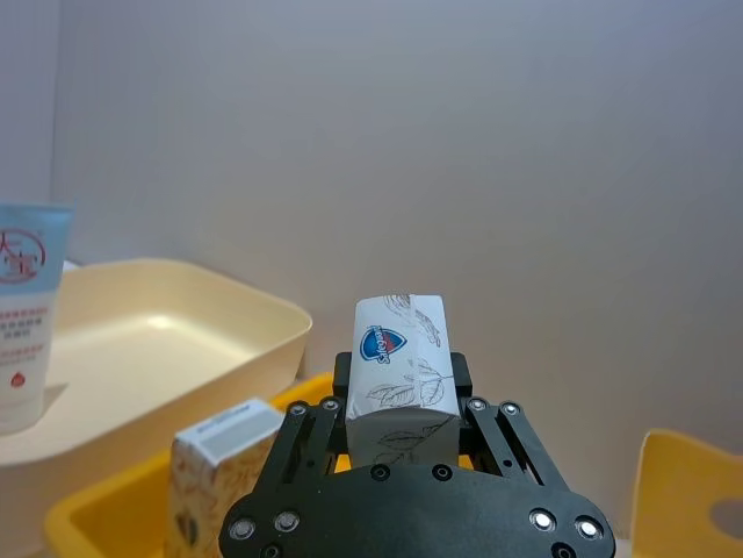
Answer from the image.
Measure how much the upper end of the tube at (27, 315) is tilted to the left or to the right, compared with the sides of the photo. 4 degrees right
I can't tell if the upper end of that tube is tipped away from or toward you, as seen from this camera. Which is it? toward
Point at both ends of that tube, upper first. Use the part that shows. (35, 204) and (17, 432)
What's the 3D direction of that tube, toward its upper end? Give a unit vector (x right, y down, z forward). (0.15, -0.98, -0.10)
